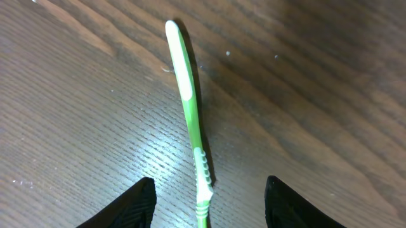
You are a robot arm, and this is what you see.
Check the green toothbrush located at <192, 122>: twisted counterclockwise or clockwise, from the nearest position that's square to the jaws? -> CCW.
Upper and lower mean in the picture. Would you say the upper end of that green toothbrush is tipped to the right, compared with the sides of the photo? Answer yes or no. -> No.
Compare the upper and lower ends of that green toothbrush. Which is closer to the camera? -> Upper.
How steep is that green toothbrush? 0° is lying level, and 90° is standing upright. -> 2°.
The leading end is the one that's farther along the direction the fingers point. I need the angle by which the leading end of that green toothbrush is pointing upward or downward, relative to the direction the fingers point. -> 72° up.
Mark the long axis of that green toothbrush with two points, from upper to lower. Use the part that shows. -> <173, 20> and <211, 226>
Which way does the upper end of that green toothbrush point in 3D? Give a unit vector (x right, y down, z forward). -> [-0.17, -0.98, -0.14]
